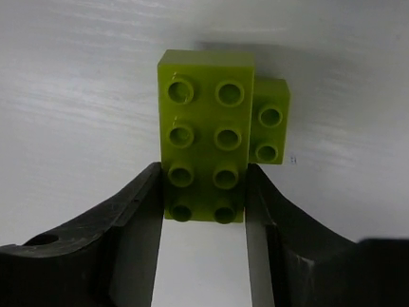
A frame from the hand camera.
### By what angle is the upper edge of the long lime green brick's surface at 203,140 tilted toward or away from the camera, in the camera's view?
26 degrees toward

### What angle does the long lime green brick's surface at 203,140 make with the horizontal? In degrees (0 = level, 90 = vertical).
3 degrees

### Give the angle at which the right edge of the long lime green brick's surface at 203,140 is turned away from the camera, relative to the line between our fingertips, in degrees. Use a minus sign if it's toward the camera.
0

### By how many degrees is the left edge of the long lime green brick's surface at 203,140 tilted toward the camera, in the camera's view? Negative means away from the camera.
-2

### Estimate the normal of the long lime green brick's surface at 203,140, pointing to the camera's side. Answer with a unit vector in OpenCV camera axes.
x=-0.03, y=0.46, z=-0.89

